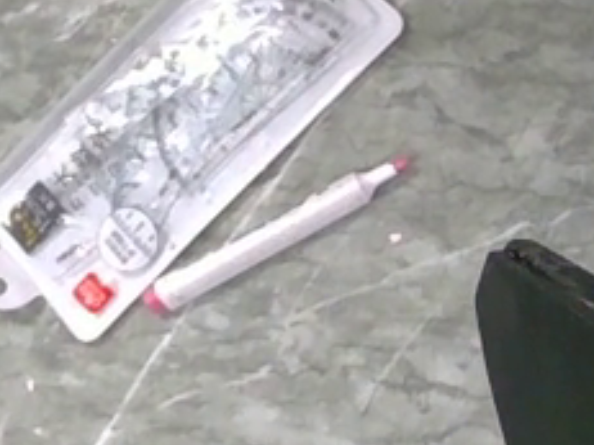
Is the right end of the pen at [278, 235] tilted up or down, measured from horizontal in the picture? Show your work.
Ends: right [410, 162]; left [146, 306]
Result: Up.
